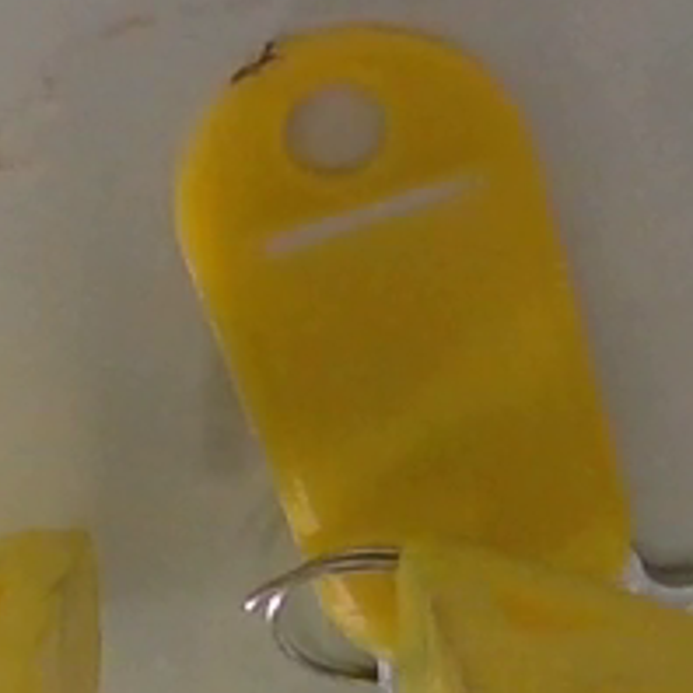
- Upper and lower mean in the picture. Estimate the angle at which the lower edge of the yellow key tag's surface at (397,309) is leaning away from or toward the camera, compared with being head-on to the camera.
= 30 deg away.
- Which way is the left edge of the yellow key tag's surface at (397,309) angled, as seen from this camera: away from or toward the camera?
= Toward.
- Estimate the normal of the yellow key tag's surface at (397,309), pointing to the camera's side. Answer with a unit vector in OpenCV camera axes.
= [0.12, 0.51, -0.85]
